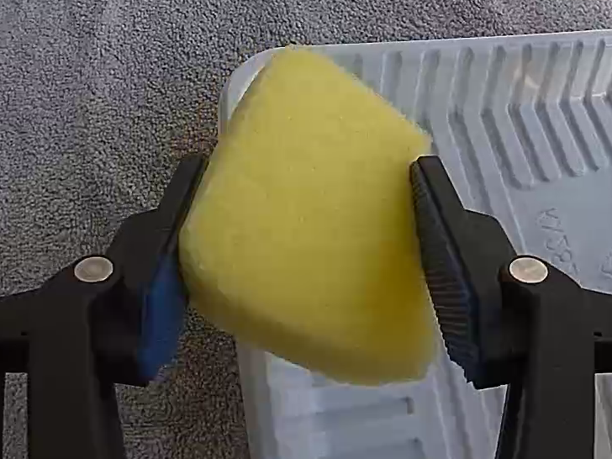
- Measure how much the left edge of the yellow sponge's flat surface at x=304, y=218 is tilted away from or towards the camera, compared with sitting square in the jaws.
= 21° towards
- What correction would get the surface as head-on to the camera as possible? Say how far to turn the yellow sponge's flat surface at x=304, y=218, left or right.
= turn it 23° left
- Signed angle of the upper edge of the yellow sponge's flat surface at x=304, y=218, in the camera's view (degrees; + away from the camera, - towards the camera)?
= 22
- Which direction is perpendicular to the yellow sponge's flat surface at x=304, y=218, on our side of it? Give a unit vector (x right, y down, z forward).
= x=0.37, y=-0.33, z=-0.87
